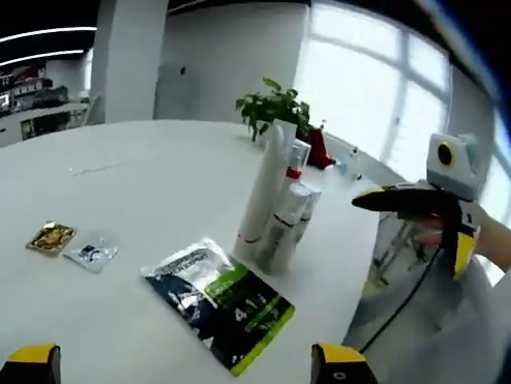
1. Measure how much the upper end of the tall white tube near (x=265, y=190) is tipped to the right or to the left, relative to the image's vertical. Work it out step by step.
Ends: upper (x=288, y=122); lower (x=239, y=258)
Result: to the right by 20°
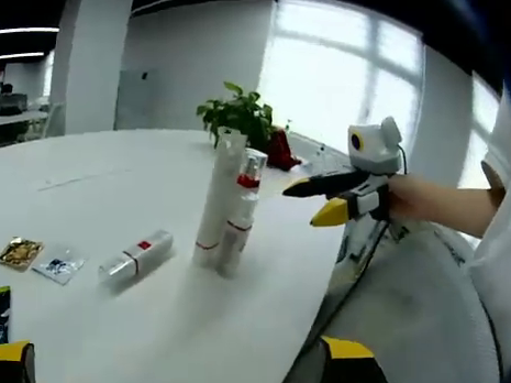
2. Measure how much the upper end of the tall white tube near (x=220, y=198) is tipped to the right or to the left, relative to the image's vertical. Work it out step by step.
Ends: upper (x=236, y=130); lower (x=200, y=265)
Result: to the right by 15°
